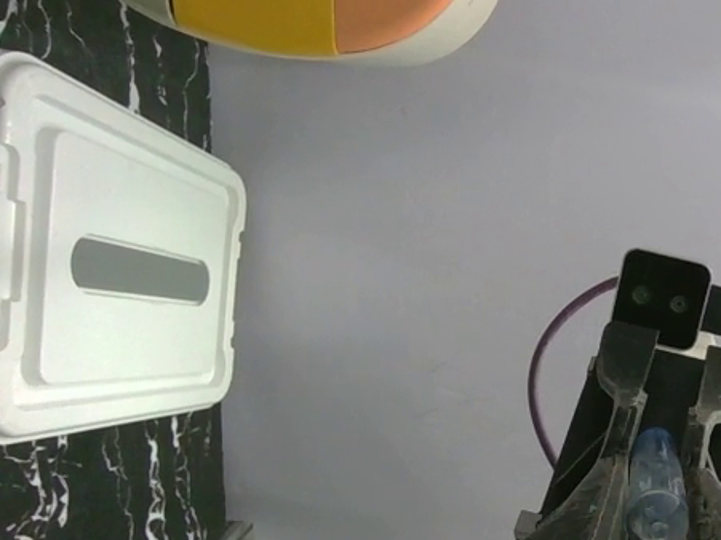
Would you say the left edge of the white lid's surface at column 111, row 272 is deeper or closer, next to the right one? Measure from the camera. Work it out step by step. Normal (right, down, forward): (0.96, 0.10, -0.27)
Result: closer
